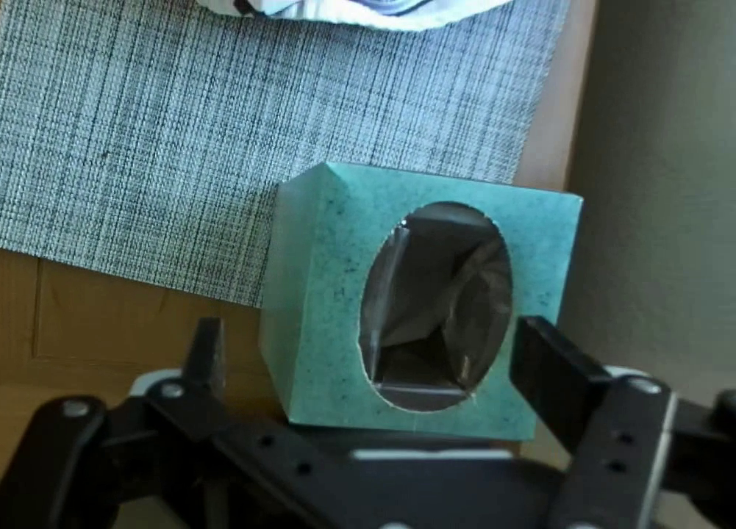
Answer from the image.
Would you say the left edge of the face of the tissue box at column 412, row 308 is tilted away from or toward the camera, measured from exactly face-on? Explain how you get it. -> Normal (right, down, forward): [0.26, 0.10, -0.96]
Result: toward
